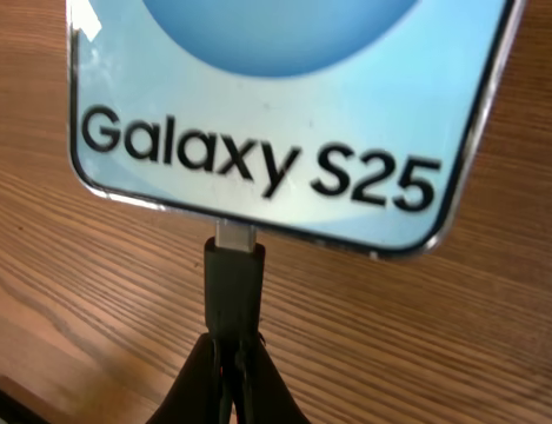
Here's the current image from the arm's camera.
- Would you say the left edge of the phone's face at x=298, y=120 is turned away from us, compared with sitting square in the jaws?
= yes
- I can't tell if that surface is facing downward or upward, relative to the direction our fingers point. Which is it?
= up
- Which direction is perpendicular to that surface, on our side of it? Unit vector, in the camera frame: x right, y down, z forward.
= x=-0.15, y=0.24, z=-0.96
